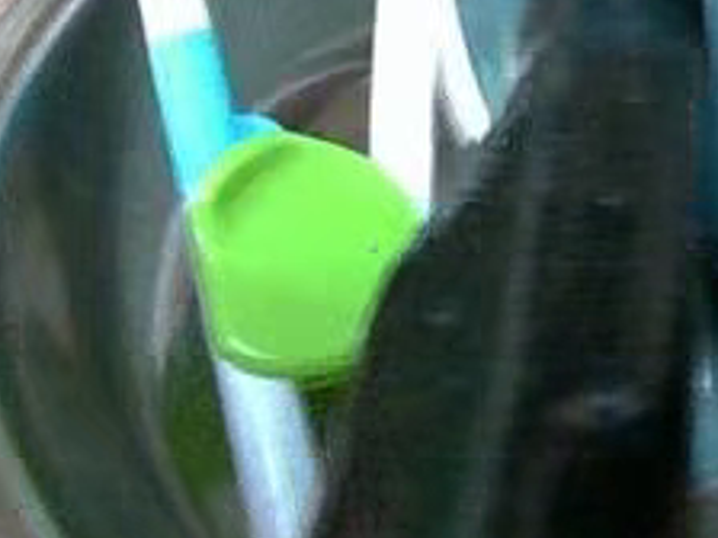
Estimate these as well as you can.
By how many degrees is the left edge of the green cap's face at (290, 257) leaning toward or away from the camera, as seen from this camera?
Away by 13 deg
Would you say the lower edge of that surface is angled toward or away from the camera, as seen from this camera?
Toward
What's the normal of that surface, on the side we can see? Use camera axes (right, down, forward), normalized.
[-0.17, -0.44, -0.88]
